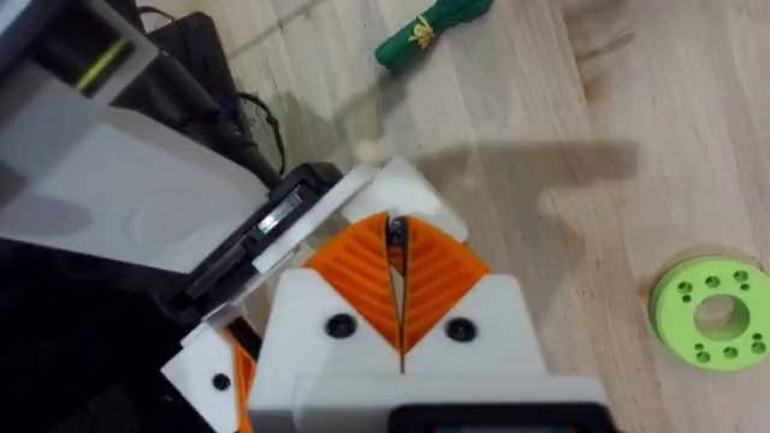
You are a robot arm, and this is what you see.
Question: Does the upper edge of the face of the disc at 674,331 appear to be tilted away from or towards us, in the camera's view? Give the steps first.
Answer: Normal (right, down, forward): x=-0.21, y=0.13, z=-0.97
Result: towards

